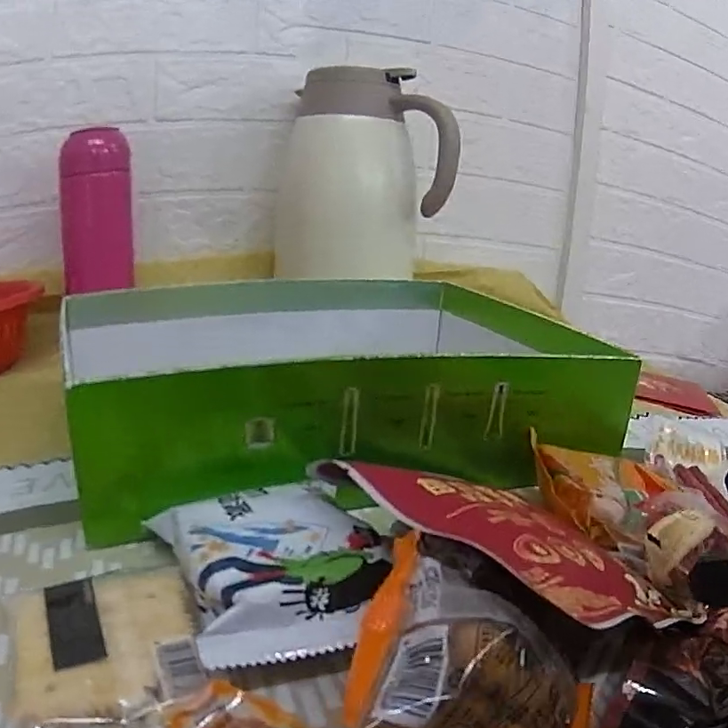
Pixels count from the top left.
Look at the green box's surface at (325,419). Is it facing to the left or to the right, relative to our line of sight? Right
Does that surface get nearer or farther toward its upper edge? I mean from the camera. Nearer
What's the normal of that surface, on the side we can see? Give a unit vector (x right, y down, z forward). [0.41, 0.28, -0.87]
